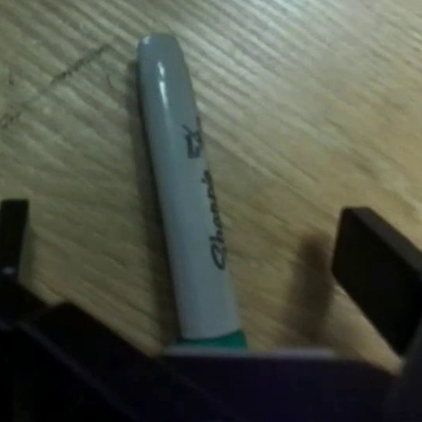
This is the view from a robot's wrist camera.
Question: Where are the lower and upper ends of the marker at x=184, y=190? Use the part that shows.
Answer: x=215, y=351 and x=154, y=34

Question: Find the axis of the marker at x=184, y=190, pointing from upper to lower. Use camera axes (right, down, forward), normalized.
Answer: (0.18, 0.98, -0.03)

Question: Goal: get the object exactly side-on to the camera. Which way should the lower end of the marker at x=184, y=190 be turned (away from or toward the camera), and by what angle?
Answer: Turn it 4 degrees away from the camera

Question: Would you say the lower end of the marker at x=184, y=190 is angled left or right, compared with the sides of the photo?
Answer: Right

